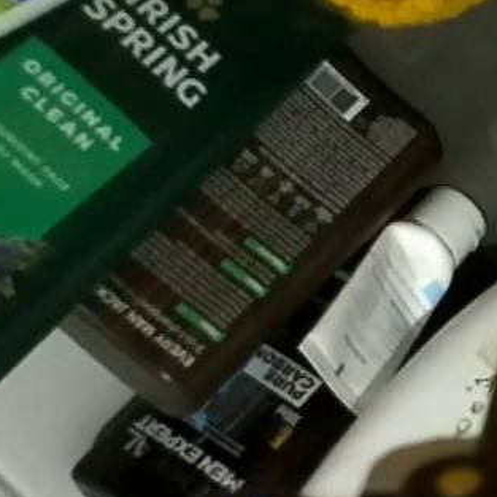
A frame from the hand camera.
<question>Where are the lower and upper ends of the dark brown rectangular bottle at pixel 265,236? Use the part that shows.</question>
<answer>122,381 and 399,100</answer>
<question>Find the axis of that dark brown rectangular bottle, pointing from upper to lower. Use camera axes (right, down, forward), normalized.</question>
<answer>(-0.63, 0.68, -0.38)</answer>
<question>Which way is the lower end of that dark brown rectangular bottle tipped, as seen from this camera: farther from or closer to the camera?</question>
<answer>closer to the camera</answer>
